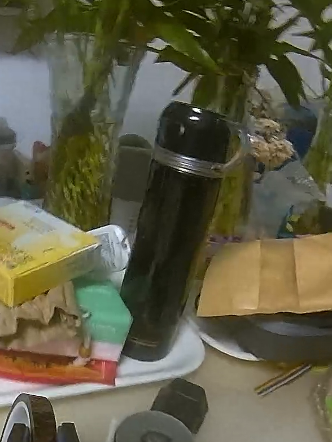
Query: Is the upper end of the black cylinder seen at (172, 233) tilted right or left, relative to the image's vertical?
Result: Right.
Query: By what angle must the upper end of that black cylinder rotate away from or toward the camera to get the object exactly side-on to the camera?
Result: Turn it away from the camera by 22 degrees.
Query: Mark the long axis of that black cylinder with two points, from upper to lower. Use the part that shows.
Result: (197, 106) and (141, 360)
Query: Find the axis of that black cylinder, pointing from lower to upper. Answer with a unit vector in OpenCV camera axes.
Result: [0.20, -0.92, -0.32]
